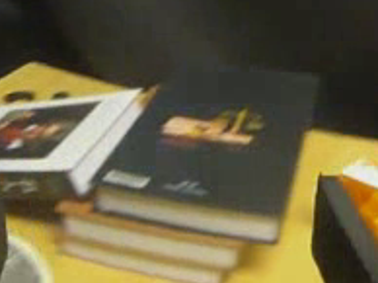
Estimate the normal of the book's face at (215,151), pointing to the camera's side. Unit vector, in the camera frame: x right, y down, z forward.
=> [0.02, -0.80, -0.60]
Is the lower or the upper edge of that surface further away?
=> the upper edge
